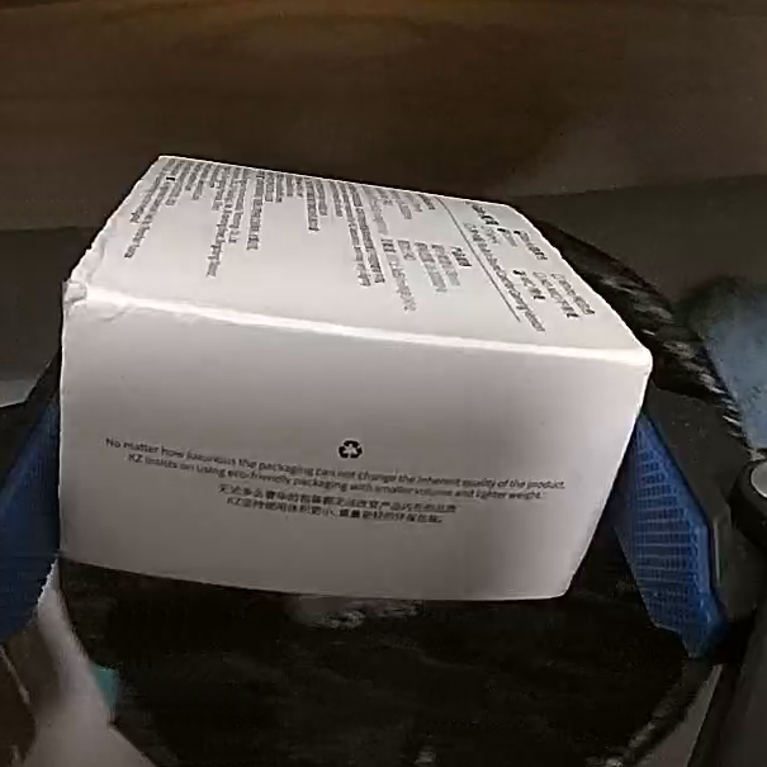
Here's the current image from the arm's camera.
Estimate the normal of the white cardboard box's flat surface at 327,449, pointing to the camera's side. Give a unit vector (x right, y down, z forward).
[0.12, 0.43, -0.89]
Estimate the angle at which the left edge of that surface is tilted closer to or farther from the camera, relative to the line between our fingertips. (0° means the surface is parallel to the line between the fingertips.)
Closer by 3 degrees.
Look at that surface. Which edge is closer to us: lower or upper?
Upper.
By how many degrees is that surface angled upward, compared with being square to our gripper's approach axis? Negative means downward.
7
